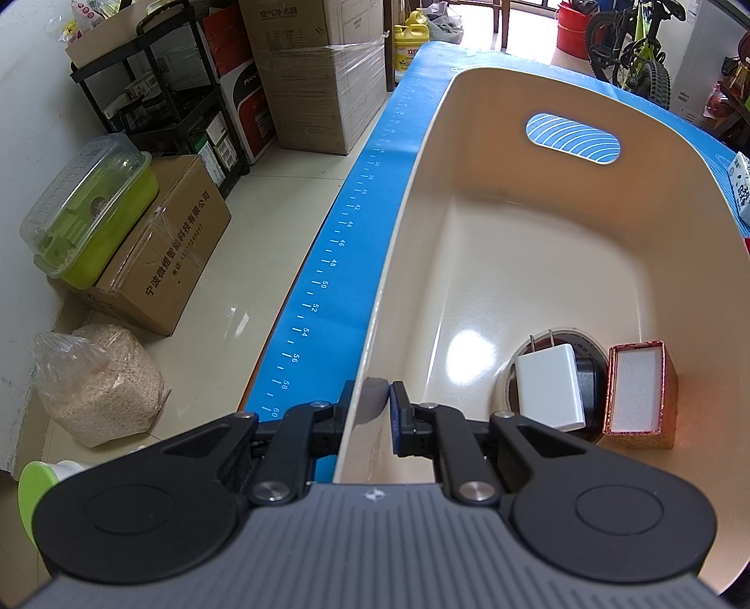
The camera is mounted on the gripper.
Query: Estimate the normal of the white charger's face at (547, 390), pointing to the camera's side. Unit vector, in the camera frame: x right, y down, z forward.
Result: x=-0.49, y=-0.43, z=-0.76
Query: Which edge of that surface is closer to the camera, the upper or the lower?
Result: lower
